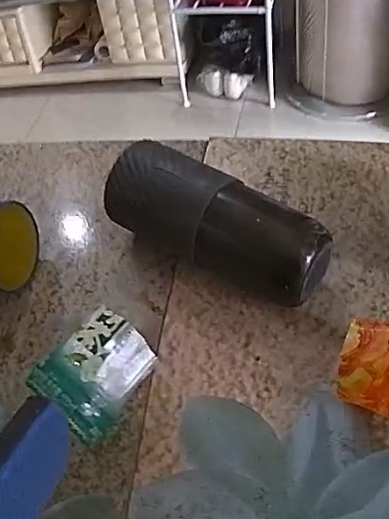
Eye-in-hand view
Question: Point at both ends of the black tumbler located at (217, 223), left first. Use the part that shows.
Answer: (112, 168) and (322, 277)

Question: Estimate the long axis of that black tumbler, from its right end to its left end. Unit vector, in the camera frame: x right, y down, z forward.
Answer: (-0.82, -0.45, 0.37)

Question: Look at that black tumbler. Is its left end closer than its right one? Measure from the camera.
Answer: no

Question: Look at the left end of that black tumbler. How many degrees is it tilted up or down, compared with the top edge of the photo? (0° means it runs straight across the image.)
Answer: 27 deg up

